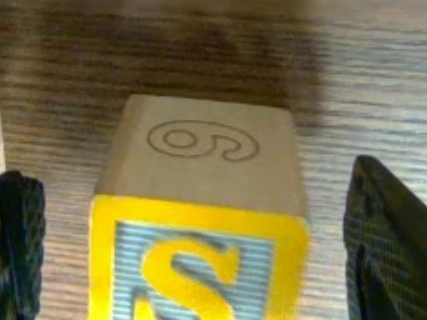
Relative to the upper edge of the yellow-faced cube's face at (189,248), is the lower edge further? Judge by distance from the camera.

yep

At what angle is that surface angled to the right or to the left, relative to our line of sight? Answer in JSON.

{"direction": "left", "degrees": 7}

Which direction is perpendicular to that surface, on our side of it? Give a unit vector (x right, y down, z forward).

[-0.06, 0.49, -0.87]

